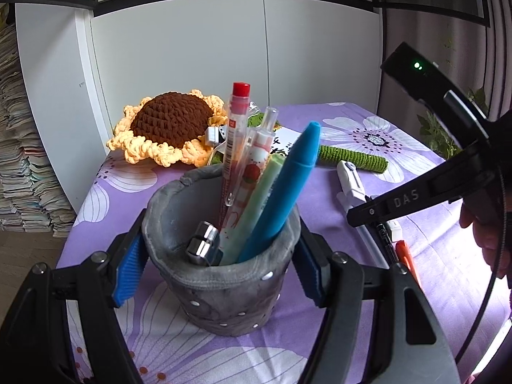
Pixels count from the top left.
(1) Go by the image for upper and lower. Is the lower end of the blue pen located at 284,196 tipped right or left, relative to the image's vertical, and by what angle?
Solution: left by 27 deg
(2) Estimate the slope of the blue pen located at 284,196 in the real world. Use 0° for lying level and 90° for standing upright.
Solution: 65 deg
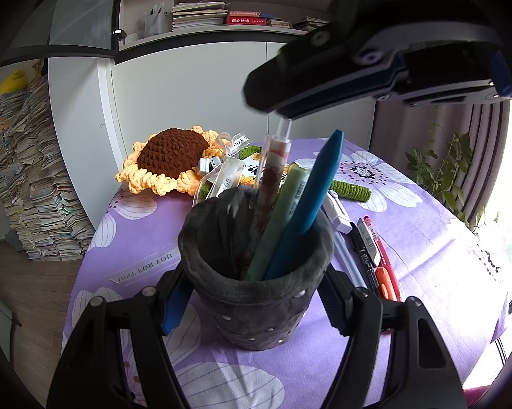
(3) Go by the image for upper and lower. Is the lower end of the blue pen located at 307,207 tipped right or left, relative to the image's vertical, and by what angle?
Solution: left by 26 deg
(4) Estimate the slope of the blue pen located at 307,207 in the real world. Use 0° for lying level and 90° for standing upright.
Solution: 69 deg
